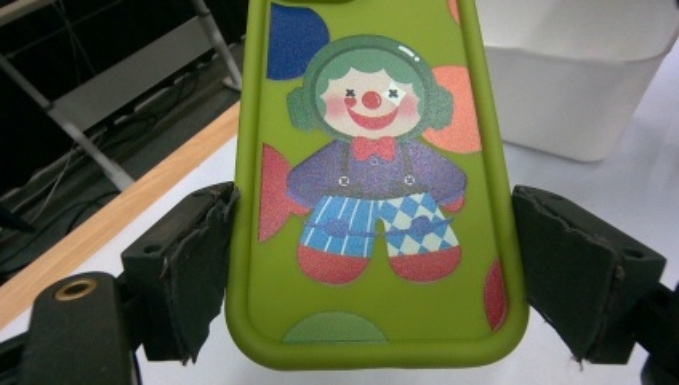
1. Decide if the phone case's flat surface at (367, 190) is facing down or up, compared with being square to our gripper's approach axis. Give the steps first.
Normal (right, down, forward): (0.03, -0.30, -0.95)
Fingers: (0.00, -0.30, 0.95)
Result: up
